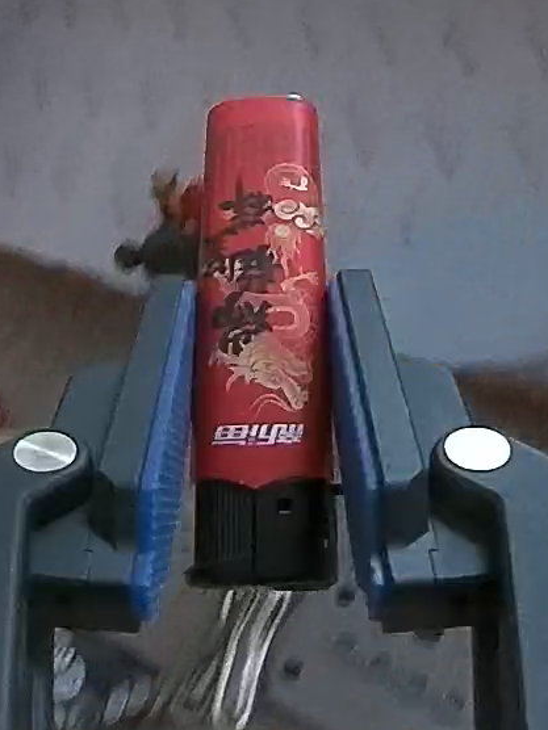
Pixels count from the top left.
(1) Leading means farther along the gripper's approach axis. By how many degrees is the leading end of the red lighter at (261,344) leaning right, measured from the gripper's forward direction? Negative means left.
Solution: -1
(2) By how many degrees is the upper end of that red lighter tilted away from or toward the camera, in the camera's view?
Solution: Away from the camera by 26°
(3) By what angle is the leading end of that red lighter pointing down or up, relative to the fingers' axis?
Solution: Up by 34°
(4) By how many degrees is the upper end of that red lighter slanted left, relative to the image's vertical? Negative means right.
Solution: 0
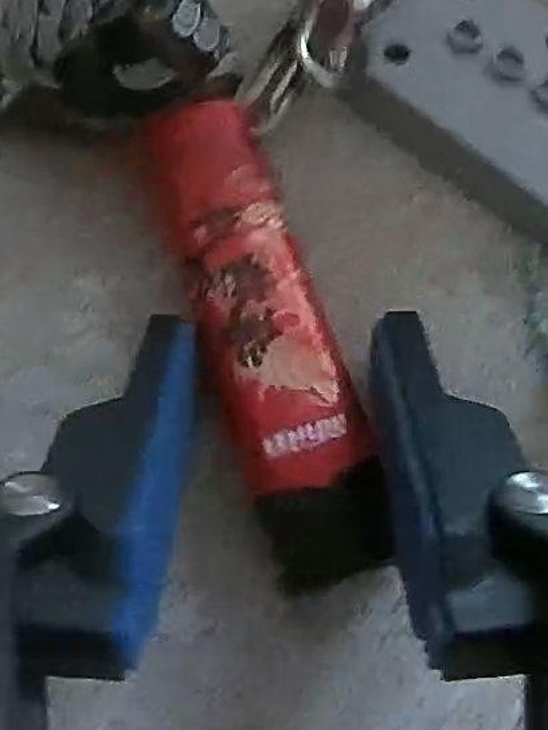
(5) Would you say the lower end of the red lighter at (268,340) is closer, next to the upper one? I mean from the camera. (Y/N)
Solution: Y
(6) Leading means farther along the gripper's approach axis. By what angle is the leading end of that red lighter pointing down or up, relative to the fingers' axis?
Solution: Up by 43°
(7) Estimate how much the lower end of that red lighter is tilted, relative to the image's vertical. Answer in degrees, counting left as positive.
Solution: -21
